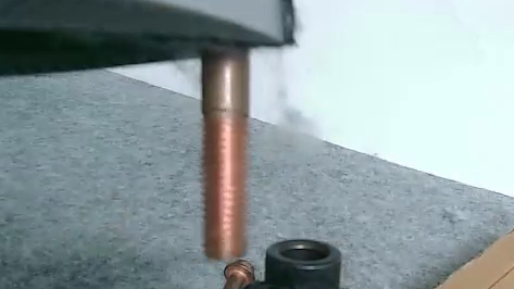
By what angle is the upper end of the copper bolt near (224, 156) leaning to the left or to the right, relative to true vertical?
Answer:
left by 1 degree
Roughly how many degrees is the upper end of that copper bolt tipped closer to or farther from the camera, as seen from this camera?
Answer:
farther by 8 degrees
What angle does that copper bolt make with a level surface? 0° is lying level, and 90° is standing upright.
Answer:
56 degrees
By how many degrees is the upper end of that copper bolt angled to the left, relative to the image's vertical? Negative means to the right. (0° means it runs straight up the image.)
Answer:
1
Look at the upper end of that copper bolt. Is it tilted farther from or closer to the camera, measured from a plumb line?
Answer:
farther
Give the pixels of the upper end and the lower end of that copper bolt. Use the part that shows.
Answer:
(223, 49) and (225, 259)
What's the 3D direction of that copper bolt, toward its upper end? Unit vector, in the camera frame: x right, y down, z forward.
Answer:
[0.00, -0.99, 0.16]
